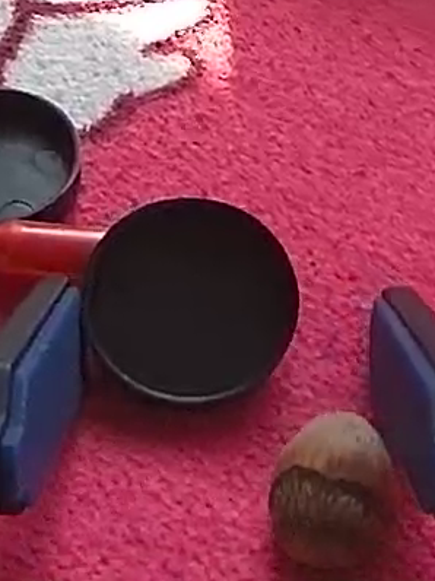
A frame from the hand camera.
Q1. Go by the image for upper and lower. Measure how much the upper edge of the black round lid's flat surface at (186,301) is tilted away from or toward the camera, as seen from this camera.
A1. Away from the camera by 1°.

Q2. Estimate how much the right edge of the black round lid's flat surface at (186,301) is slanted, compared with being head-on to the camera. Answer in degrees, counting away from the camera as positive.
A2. 0

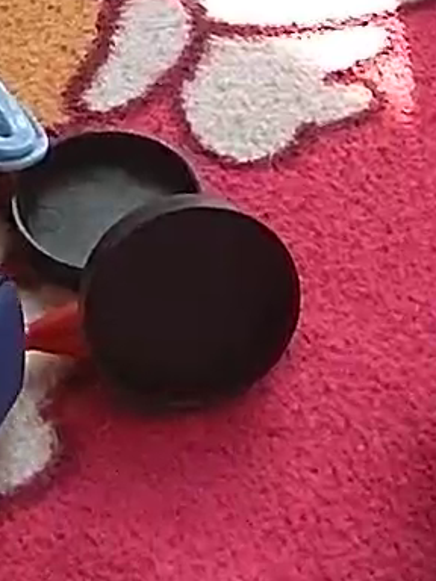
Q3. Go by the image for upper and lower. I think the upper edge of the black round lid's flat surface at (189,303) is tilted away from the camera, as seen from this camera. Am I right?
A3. No.

